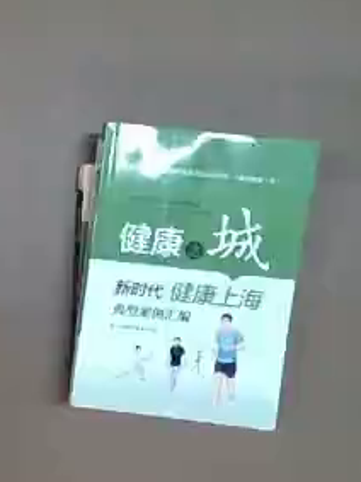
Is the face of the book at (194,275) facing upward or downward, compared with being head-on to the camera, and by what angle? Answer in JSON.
{"direction": "down", "degrees": 4}
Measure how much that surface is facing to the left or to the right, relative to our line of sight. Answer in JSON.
{"direction": "right", "degrees": 16}
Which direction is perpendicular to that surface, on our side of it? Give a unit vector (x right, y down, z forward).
(0.26, 0.02, -0.96)
